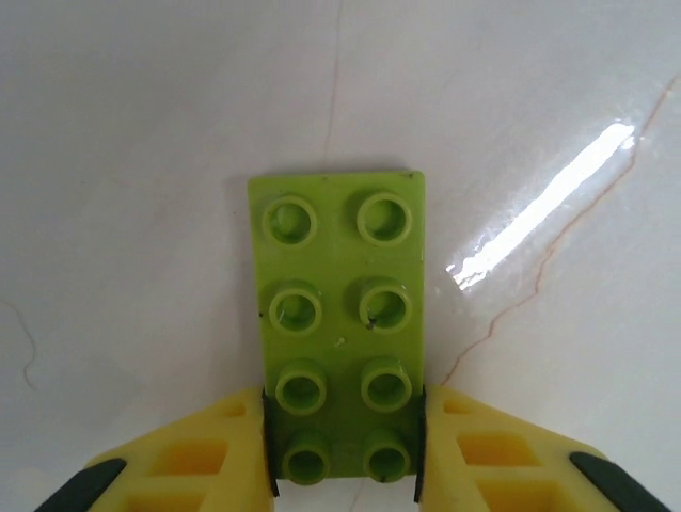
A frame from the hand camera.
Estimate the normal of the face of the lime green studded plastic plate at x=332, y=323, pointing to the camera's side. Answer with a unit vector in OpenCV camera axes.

[0.01, 0.19, -0.98]

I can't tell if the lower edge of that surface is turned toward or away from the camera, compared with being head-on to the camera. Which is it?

away

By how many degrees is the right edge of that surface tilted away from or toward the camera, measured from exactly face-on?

0°

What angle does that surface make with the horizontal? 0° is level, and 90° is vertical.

2°

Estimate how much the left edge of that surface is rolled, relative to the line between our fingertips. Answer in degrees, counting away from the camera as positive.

-1

